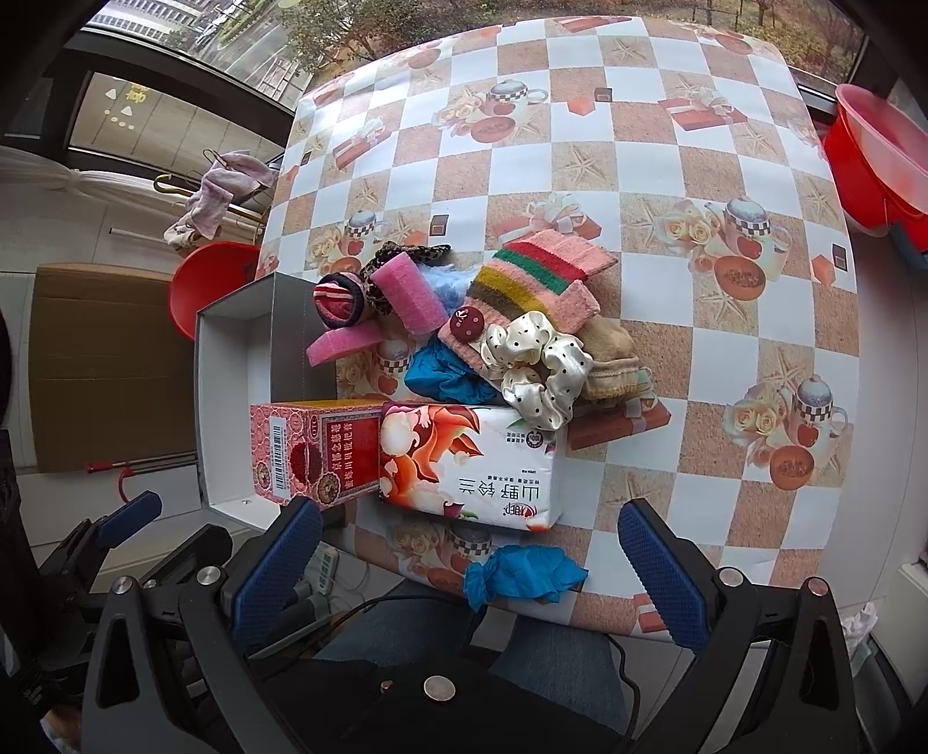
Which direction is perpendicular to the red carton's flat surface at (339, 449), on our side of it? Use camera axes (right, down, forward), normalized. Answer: [0.91, 0.01, -0.41]
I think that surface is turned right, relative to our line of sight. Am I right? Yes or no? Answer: yes
